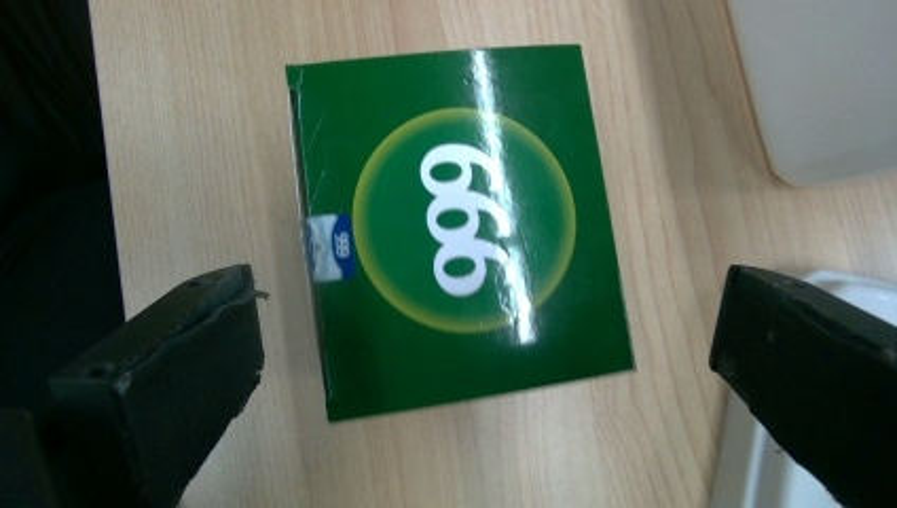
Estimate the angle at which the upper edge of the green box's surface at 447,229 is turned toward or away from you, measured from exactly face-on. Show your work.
Normal (right, down, forward): x=0.13, y=-0.11, z=-0.99
Result: 9 deg away
